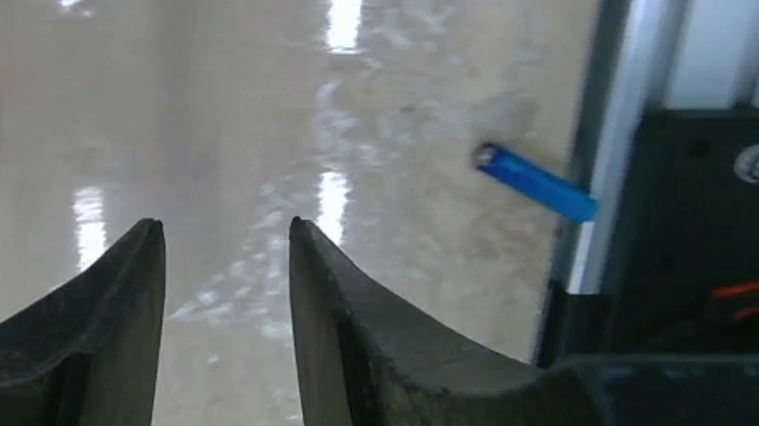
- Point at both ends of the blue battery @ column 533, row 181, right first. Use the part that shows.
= column 594, row 214 and column 475, row 150
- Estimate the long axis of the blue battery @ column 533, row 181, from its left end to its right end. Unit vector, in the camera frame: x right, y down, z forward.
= [0.82, 0.41, 0.39]
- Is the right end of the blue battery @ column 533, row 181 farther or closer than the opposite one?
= Farther
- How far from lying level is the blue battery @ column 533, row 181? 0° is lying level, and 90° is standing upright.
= 3 degrees
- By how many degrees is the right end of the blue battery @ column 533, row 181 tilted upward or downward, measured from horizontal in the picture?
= 28 degrees downward
